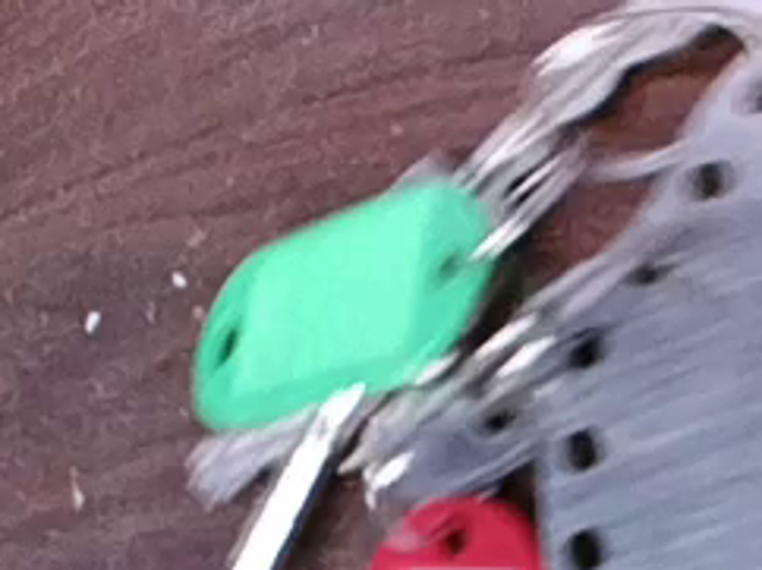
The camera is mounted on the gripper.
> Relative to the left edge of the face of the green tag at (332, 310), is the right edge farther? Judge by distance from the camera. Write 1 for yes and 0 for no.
0
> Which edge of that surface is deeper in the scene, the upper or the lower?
upper
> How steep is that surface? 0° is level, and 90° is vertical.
4 degrees
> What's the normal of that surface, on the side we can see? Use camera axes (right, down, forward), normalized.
[-0.71, -0.27, -0.65]
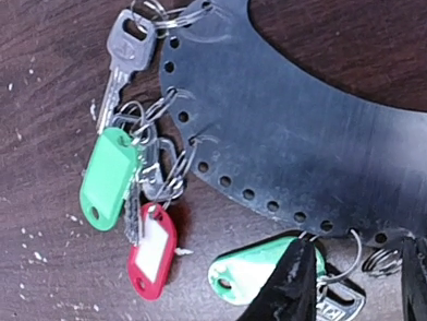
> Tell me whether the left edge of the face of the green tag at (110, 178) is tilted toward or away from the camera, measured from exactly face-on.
away
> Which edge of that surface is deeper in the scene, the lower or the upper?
lower
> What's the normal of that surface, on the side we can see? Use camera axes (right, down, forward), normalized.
[-0.40, 0.21, -0.89]
